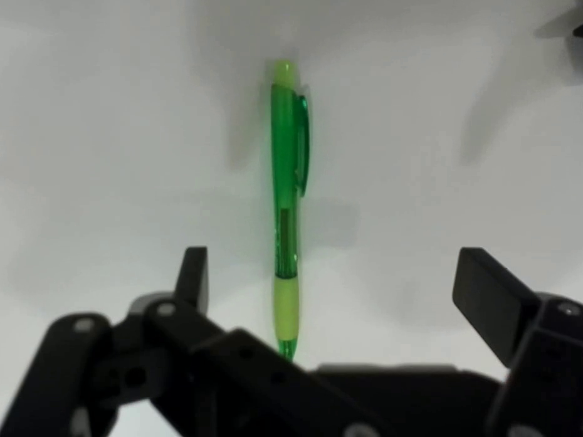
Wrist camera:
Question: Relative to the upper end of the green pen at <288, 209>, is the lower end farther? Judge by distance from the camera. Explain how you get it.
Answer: Ends: lower <285, 359>; upper <291, 59>
Axis, upper to lower (right, down, forward): x=-0.02, y=0.92, z=0.38
Result: Yes

